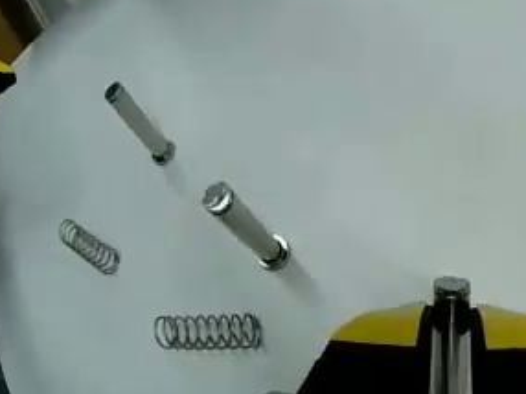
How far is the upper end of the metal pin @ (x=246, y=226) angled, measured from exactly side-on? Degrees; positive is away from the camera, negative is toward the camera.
-58
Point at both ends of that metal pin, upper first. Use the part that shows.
(x=209, y=187) and (x=284, y=263)
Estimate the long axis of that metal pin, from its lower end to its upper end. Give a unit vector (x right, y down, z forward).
(-0.35, -0.45, -0.82)
